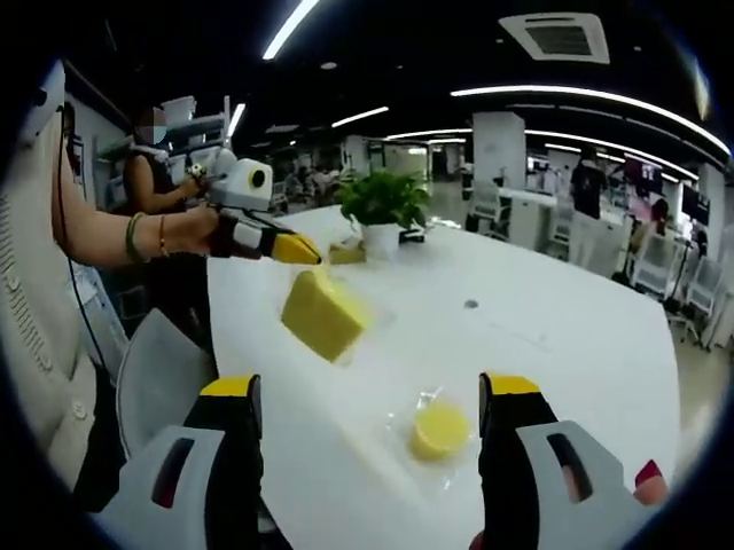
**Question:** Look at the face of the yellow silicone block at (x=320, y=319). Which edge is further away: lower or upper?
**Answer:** Lower

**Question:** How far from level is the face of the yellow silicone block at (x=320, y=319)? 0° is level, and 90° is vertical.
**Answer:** 73°

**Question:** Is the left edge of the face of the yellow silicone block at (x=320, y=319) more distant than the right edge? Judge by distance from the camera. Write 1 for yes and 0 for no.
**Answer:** 1

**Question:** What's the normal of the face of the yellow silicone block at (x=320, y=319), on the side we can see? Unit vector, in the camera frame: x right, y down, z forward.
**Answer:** [-0.35, 0.15, -0.92]

